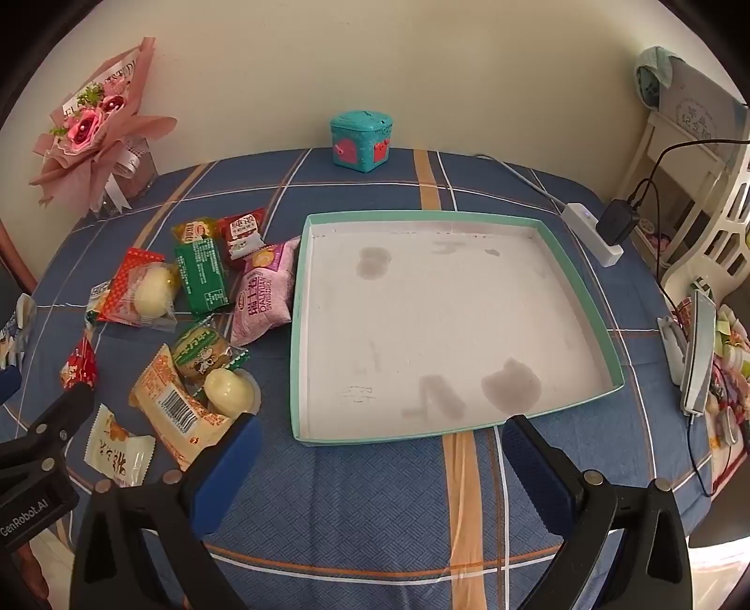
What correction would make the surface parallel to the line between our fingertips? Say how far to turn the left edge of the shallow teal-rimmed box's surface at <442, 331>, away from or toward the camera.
Turn it 2 degrees away from the camera.
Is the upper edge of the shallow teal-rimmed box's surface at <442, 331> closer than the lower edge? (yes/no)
No.
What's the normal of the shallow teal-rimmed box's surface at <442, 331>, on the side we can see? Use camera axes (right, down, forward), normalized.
(0.03, -0.59, -0.81)
